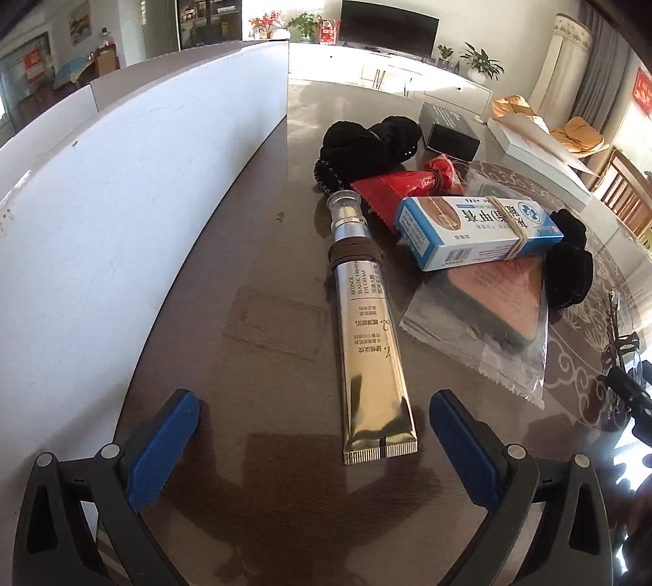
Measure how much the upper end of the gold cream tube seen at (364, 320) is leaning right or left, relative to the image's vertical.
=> 9° left
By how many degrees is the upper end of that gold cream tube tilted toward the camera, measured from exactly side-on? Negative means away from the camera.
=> -30
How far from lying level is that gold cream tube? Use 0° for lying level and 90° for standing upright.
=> 4°
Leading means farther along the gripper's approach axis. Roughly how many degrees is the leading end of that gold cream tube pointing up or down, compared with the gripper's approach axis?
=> 49° up
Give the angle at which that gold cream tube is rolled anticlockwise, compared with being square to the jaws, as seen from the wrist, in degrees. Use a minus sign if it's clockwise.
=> 5
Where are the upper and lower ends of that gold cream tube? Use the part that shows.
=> (338, 180) and (381, 461)
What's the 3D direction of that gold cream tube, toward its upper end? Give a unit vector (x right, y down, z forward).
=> (-0.09, -0.87, 0.49)
